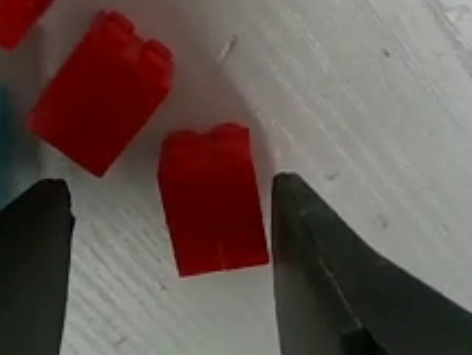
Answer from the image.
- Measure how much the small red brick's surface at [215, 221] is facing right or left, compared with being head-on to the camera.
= 0 degrees
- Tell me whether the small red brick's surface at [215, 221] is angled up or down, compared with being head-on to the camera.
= Down
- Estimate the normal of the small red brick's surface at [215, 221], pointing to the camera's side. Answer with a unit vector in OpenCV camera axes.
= [0.02, 0.43, -0.90]
